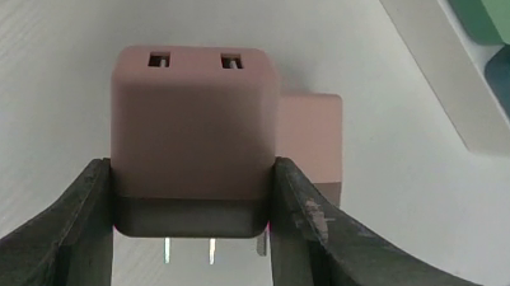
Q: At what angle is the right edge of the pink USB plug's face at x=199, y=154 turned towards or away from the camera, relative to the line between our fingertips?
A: Away from the camera by 2 degrees
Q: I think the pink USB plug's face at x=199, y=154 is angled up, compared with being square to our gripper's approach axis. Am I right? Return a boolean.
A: True
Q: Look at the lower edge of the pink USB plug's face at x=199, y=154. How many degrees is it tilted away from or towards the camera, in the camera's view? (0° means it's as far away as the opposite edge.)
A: Away from the camera by 19 degrees
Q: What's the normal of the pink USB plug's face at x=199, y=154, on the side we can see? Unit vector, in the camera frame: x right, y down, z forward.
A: (0.12, 0.31, -0.94)
